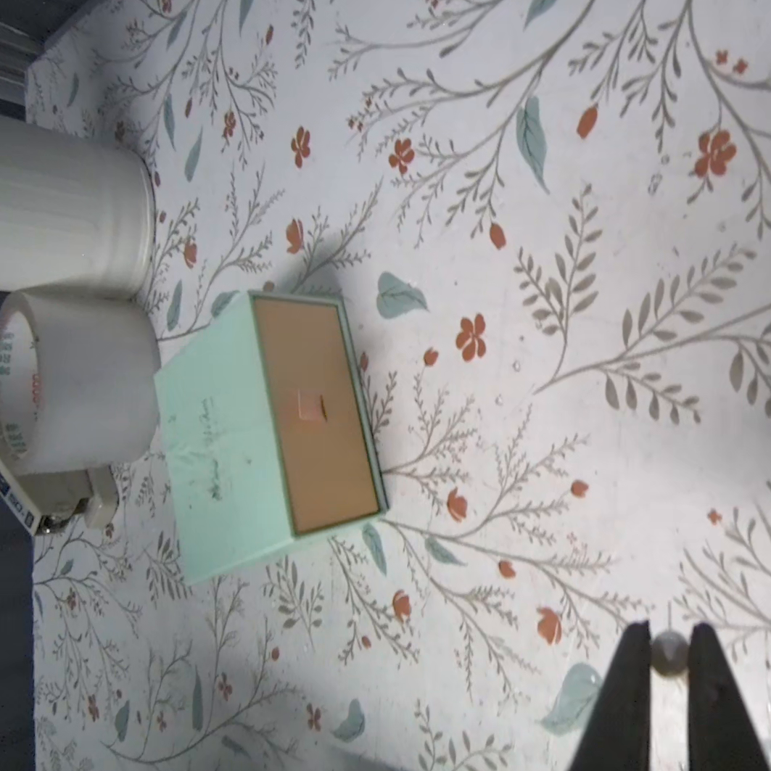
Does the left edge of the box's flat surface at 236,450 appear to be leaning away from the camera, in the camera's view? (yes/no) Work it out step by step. Normal (right, down, forward): x=-0.84, y=0.02, z=-0.55
Result: yes
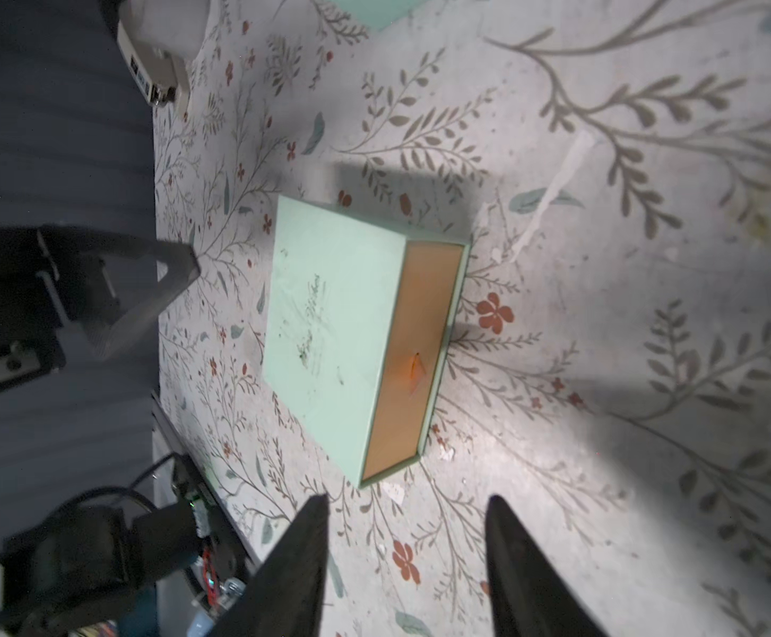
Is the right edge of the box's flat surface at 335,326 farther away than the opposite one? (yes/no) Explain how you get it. Normal (right, down, forward): x=-0.74, y=0.07, z=-0.67
Result: no
